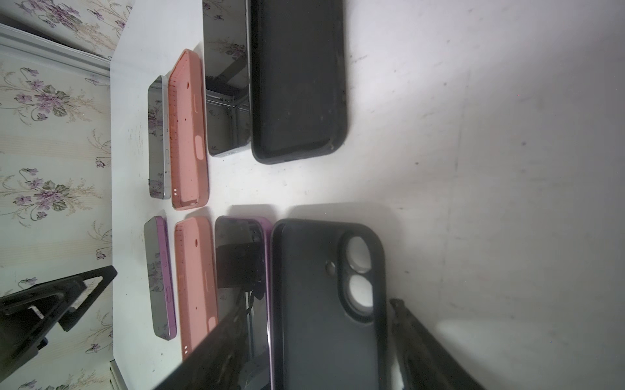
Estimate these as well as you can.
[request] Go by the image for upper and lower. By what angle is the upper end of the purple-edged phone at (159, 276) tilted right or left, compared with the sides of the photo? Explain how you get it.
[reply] Ends: upper (153, 216); lower (166, 341)
Result: Left by 6°.
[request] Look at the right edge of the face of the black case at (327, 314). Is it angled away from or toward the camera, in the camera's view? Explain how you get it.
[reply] Normal (right, down, forward): x=-0.65, y=-0.01, z=-0.76
Result: Toward the camera.
